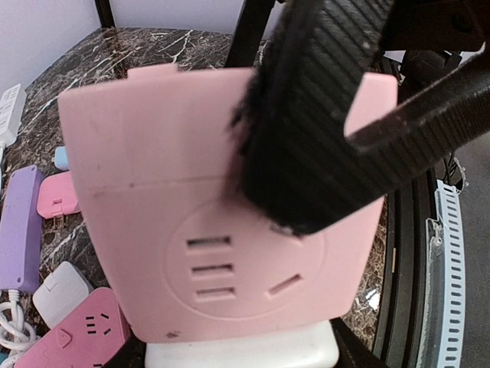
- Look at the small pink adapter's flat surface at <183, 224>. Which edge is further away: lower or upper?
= the lower edge
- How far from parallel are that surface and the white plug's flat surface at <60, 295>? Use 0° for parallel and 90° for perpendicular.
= 59 deg
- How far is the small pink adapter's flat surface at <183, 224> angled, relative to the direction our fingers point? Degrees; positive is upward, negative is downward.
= -1
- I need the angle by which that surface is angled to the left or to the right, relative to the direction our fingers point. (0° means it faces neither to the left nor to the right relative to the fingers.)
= to the right by 7 deg
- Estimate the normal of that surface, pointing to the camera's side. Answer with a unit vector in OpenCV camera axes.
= x=0.15, y=0.41, z=-0.90
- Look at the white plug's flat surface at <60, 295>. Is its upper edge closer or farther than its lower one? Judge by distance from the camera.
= farther
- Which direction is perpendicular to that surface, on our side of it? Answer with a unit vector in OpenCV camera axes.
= x=0.03, y=-0.56, z=-0.83
